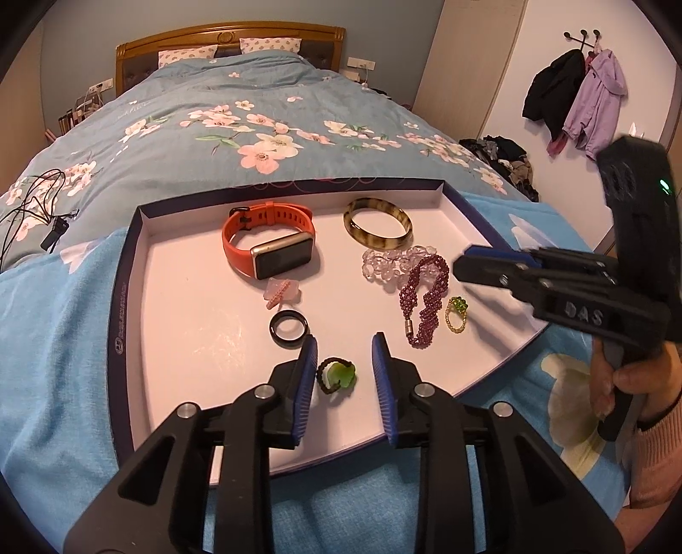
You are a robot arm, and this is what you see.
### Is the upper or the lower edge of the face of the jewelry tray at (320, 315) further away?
Upper

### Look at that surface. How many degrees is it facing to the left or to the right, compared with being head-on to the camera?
8 degrees right

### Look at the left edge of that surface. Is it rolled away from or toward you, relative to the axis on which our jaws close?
Toward

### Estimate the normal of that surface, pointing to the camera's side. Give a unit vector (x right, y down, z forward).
x=0.18, y=-0.63, z=-0.76

